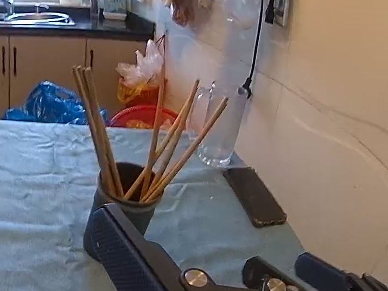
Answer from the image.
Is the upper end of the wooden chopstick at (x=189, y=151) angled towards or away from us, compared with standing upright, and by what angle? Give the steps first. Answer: Ends: upper (x=227, y=98); lower (x=147, y=202)
Axis, lower to upper (right, down, forward): x=0.64, y=-0.77, z=0.00
Up: x=0.26, y=-0.88, z=-0.40
Result: 23 deg away
